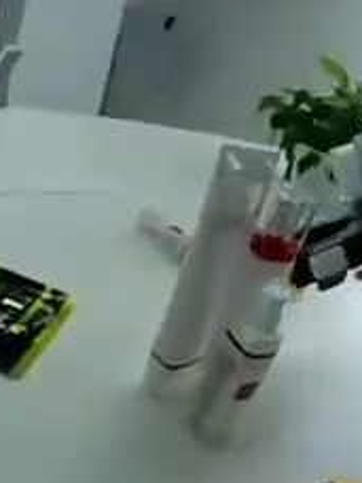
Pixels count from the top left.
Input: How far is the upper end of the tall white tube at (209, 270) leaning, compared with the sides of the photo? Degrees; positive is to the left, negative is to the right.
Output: -20
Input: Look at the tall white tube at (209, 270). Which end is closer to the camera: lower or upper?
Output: The upper end.
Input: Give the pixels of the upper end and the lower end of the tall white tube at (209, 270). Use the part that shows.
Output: (251, 141) and (161, 397)
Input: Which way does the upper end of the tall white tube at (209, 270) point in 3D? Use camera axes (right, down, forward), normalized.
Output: [0.27, -0.88, -0.39]
